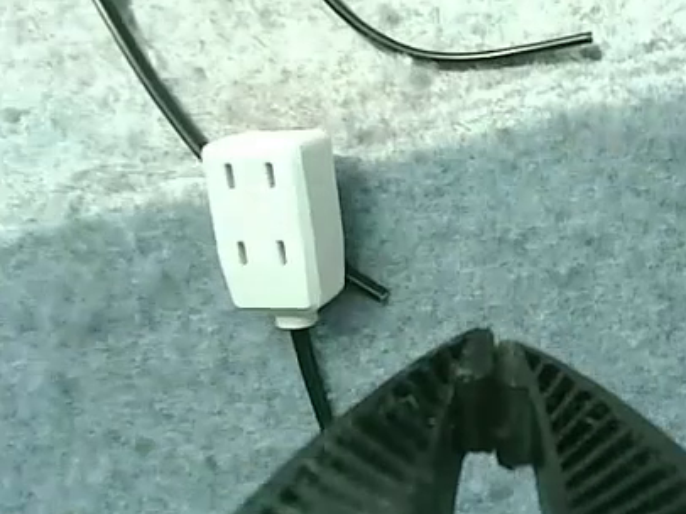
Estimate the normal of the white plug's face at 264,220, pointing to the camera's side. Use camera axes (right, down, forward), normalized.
(-0.39, 0.23, -0.89)

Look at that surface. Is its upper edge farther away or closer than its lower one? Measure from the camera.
closer

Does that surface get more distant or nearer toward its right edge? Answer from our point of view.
nearer

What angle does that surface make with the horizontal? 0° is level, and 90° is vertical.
12°

